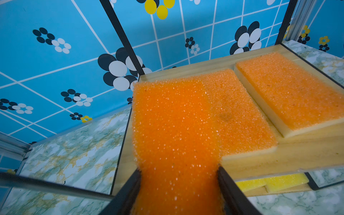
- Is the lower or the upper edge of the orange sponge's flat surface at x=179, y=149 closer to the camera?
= Lower.
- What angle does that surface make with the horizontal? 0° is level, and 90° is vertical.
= 18 degrees.
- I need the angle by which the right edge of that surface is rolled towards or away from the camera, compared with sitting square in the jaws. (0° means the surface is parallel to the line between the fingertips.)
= 2 degrees away.
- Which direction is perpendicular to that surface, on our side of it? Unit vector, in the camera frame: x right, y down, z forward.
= x=-0.01, y=-0.46, z=-0.89
